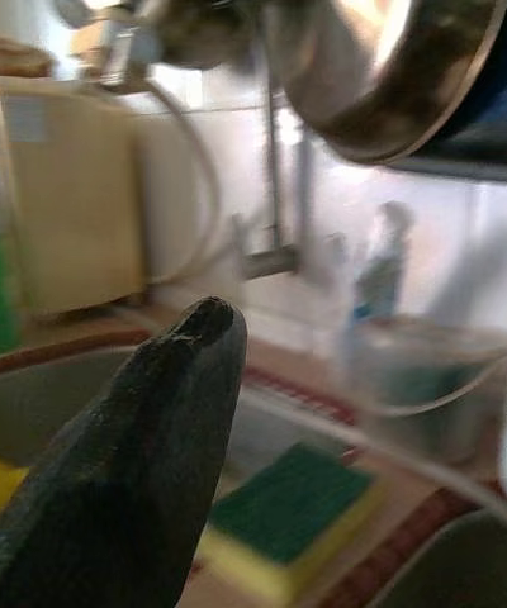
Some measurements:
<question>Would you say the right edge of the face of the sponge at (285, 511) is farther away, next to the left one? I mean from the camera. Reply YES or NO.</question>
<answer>NO</answer>
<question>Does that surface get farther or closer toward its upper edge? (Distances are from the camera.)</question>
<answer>farther</answer>
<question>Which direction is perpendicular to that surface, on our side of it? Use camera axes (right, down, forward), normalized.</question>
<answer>[-0.10, -0.95, -0.30]</answer>
